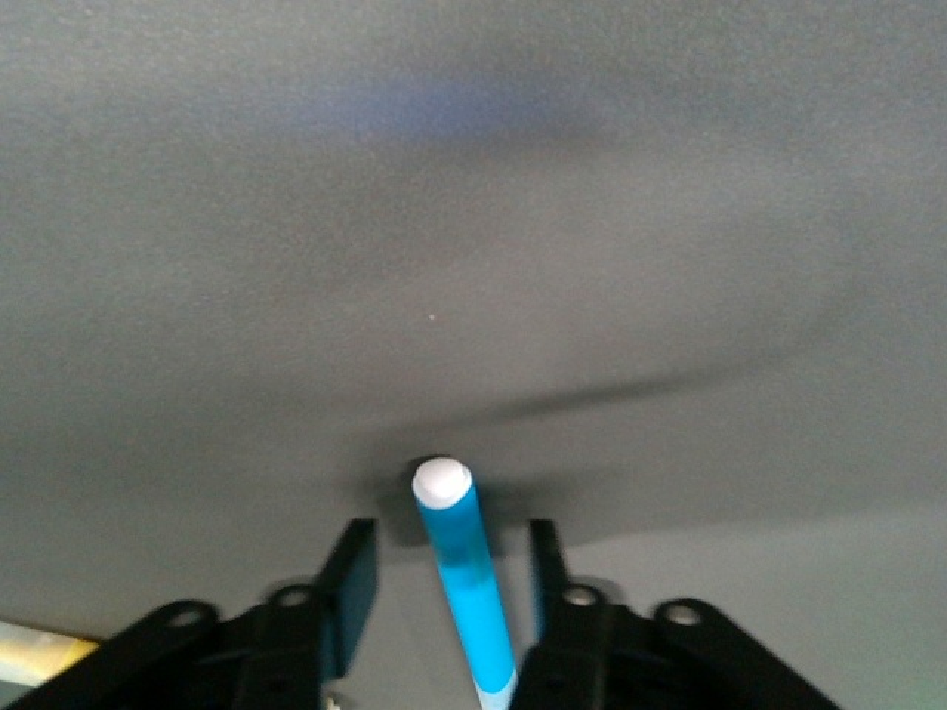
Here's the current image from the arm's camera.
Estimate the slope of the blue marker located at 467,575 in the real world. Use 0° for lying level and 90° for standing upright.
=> 0 deg
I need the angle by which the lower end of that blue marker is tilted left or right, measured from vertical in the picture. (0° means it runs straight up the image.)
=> right by 16 deg
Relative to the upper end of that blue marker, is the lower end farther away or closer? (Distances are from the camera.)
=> farther away
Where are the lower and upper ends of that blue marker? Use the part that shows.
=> 505,709 and 434,457
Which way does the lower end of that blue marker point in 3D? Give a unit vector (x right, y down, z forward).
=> x=0.17, y=0.83, z=0.53
